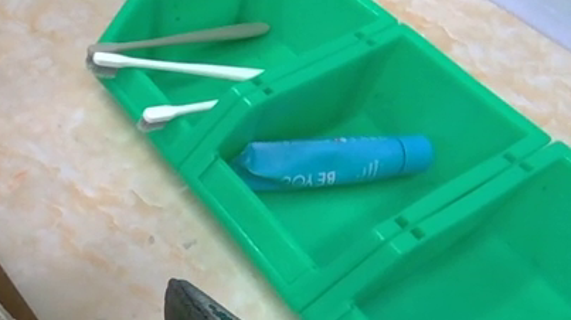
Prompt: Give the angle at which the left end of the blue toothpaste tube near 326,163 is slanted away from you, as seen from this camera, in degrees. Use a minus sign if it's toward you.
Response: -29

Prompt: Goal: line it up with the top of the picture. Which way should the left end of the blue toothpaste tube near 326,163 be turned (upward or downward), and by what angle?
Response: turn it 6° up

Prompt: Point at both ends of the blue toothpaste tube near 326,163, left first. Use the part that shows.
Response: 232,172 and 432,152

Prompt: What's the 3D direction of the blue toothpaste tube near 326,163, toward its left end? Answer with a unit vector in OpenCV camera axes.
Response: [-0.91, 0.08, -0.42]

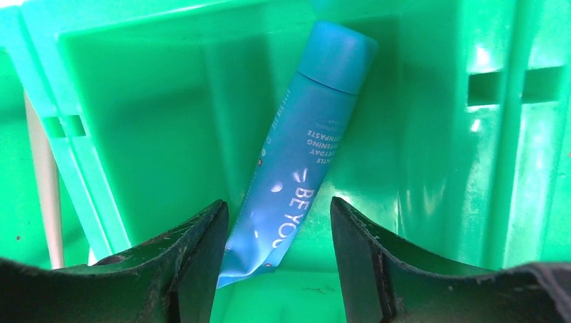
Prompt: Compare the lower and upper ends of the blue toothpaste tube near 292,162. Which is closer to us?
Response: upper

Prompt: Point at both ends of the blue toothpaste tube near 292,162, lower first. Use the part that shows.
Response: 238,296 and 347,28

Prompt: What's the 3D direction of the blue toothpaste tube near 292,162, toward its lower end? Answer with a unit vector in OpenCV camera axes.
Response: [-0.33, 0.85, 0.42]

